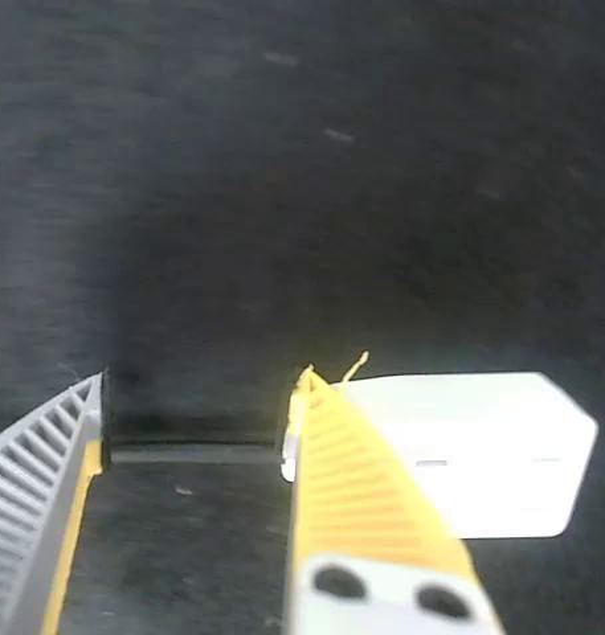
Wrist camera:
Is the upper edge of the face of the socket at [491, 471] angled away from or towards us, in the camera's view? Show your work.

Normal (right, down, forward): (0.28, 0.40, -0.87)
Result: towards us

